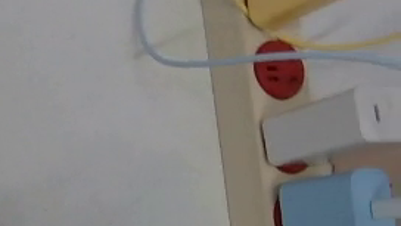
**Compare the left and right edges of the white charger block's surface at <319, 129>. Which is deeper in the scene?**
left

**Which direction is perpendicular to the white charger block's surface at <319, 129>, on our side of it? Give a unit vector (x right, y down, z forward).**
x=-0.76, y=0.00, z=-0.65

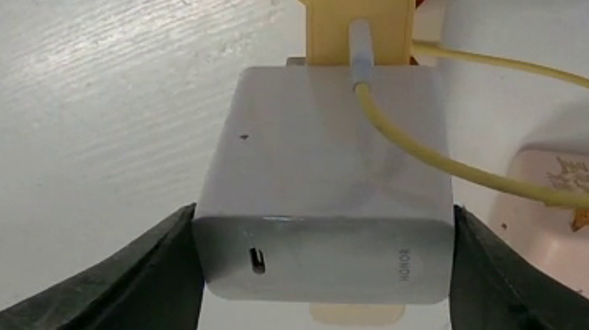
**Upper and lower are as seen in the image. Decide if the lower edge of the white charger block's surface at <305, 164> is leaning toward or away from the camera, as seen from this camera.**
toward

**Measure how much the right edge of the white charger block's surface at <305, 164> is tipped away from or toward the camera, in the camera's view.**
toward by 7°

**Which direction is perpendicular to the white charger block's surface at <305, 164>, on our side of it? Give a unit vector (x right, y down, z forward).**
x=-0.09, y=-0.76, z=-0.65

